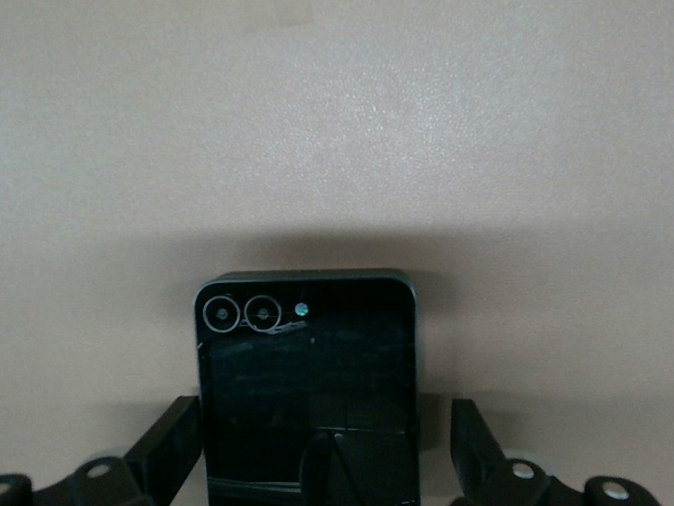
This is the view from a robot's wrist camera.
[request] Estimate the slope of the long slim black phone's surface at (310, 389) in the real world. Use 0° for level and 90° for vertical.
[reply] 2 degrees
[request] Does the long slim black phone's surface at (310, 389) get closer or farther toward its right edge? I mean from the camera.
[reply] Closer
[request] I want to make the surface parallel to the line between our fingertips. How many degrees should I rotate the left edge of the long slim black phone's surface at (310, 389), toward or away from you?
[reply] Turn it toward me by 3 degrees
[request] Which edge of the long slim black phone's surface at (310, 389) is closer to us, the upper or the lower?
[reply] Upper
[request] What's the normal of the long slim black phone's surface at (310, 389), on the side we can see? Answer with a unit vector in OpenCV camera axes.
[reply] x=-0.10, y=0.09, z=-0.99
